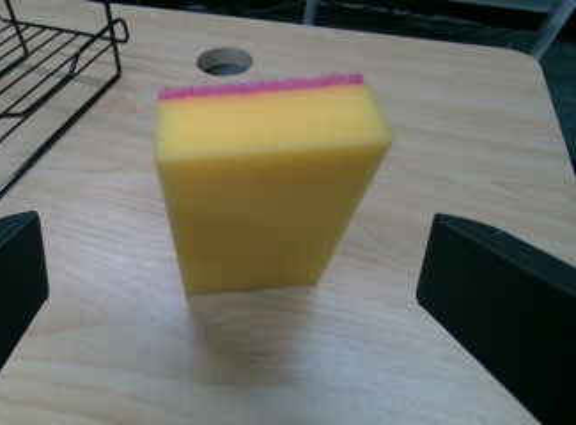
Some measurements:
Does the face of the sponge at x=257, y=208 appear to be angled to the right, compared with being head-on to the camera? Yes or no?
Yes

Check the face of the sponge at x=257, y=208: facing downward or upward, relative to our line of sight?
Down

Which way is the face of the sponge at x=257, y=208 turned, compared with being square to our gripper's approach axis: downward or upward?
Down

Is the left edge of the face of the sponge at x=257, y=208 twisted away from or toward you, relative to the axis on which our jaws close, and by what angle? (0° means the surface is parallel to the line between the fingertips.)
Toward by 4°

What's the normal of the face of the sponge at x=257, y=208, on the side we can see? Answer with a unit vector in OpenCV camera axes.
(0.18, 0.84, -0.52)

